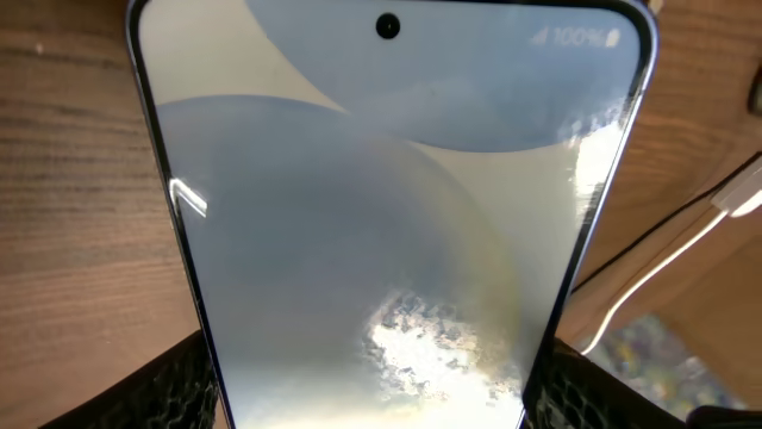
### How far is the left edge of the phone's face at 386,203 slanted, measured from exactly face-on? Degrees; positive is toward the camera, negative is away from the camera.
-1

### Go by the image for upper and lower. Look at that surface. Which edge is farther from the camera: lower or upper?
lower

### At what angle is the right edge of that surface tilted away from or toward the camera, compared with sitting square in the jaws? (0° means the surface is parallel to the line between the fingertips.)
1° toward

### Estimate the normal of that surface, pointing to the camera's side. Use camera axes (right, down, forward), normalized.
x=-0.03, y=0.44, z=-0.90

